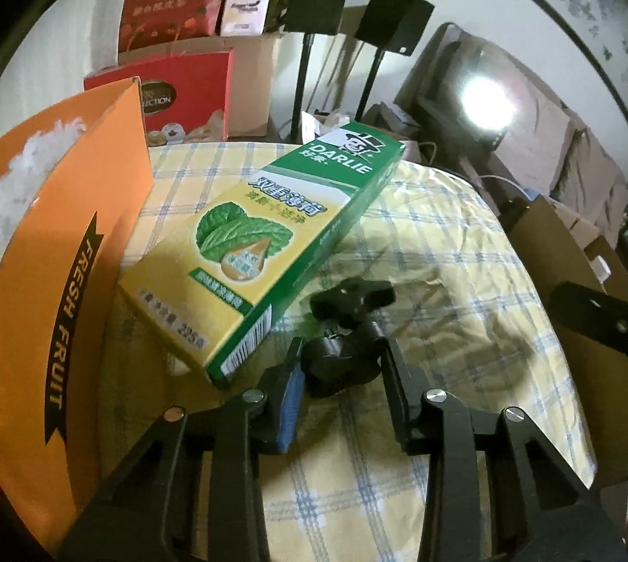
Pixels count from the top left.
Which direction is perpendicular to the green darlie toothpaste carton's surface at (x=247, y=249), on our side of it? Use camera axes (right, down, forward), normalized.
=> [0.17, -0.56, -0.81]
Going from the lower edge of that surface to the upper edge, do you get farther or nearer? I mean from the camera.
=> Farther.
